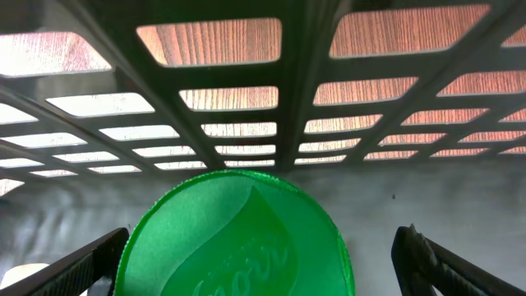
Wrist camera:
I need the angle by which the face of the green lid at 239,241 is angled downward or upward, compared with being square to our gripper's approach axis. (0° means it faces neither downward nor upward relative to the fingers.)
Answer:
41 degrees upward
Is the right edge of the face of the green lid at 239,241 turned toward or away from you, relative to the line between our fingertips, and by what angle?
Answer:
0 degrees
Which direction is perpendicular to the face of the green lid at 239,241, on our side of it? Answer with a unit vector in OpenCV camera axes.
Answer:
x=0.01, y=-0.25, z=-0.97
